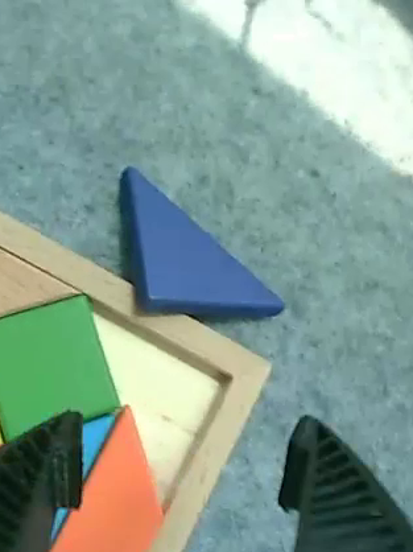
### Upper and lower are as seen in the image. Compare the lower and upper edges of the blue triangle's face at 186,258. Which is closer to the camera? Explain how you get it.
Normal (right, down, forward): [0.42, -0.48, -0.77]
Result: The lower edge

